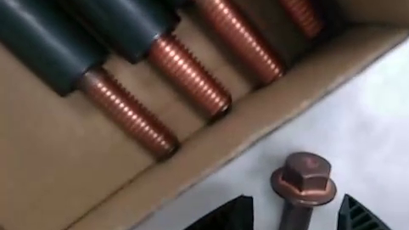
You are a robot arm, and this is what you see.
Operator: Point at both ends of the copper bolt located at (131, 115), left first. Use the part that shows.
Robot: (84, 73) and (174, 153)
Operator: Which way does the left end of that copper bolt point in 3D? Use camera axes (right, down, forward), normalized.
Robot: x=-0.69, y=-0.69, z=-0.20
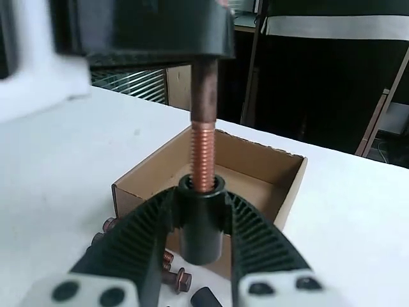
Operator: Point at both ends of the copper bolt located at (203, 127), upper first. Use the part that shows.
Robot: (204, 59) and (202, 192)
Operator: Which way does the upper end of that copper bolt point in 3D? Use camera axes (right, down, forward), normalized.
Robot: x=0.01, y=-0.94, z=-0.34
